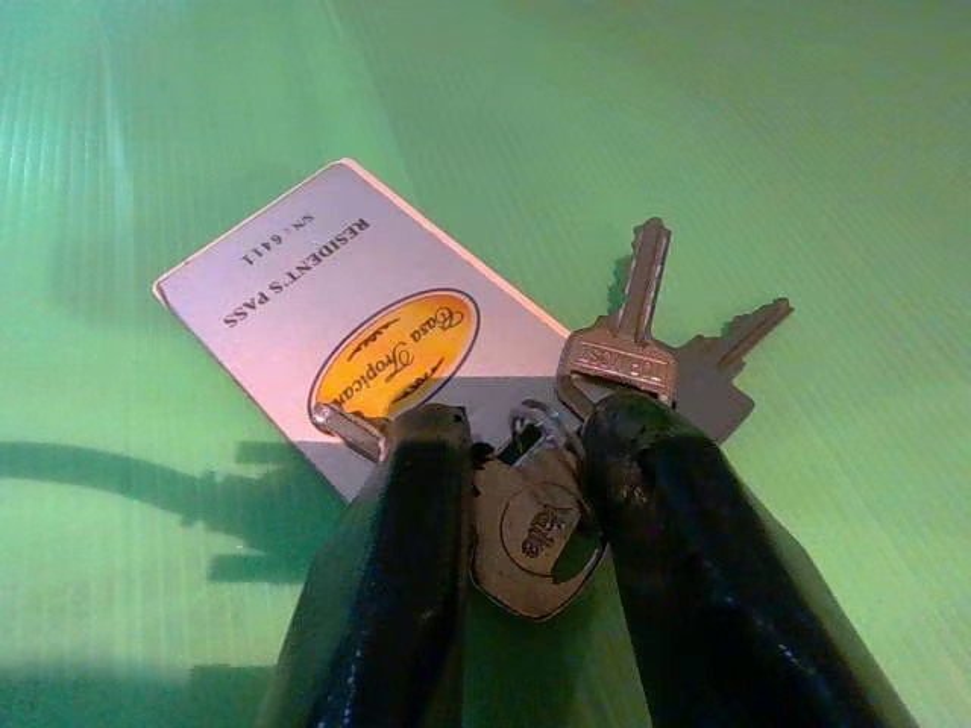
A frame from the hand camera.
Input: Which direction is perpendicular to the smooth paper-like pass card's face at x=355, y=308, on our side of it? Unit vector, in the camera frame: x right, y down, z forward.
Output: x=0.02, y=-0.52, z=-0.85
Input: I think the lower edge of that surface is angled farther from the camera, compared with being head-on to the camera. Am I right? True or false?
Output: False
